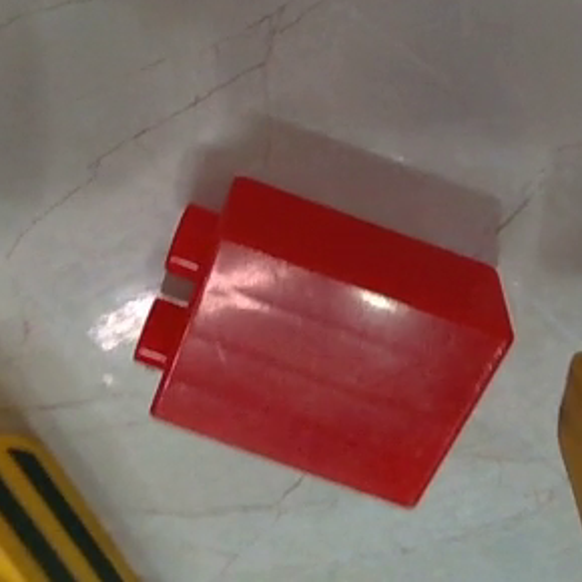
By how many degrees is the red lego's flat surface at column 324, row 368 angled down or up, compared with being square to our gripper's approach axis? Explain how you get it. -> Normal (right, down, forward): [-0.08, 0.56, -0.83]
Fingers: [-0.03, -0.64, 0.77]
Result: Up by 5°
